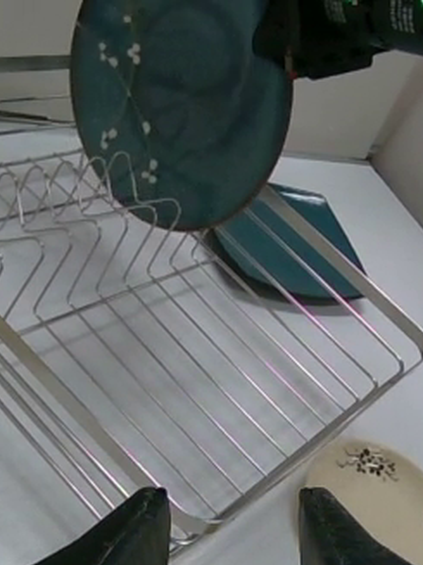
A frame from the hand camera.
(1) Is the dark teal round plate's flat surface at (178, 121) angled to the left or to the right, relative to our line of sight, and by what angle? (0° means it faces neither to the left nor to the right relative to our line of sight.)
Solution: 37° left
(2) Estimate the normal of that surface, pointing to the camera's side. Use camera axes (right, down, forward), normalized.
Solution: (-0.57, 0.18, -0.80)
